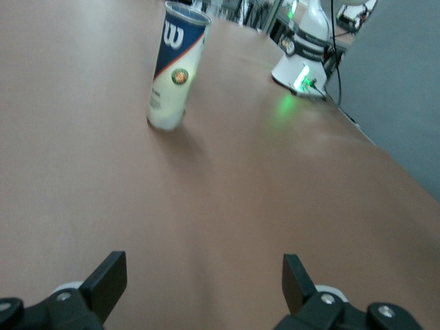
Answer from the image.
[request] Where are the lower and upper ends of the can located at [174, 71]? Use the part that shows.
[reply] [162, 129] and [188, 4]
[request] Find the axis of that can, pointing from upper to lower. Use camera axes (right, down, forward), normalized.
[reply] (-0.30, 0.72, 0.62)
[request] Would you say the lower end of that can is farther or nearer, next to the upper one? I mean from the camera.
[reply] Farther
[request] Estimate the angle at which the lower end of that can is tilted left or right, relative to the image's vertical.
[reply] 12° left
